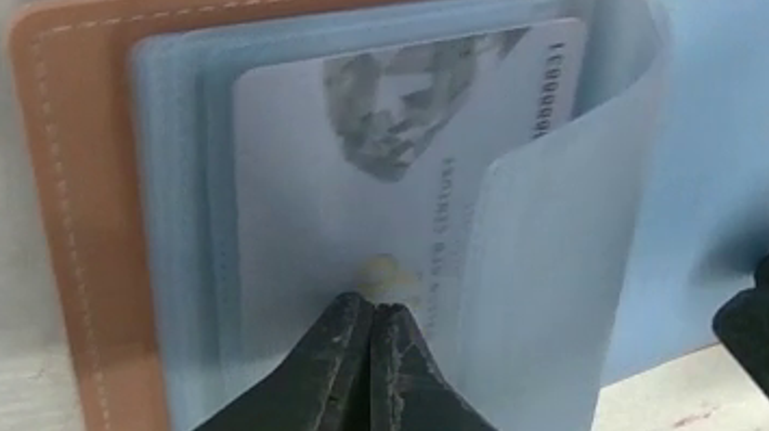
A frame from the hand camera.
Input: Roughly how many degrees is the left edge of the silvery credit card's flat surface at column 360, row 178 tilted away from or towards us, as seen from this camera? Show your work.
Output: Normal (right, down, forward): [0.35, 0.54, -0.77]
Result: 22° towards us
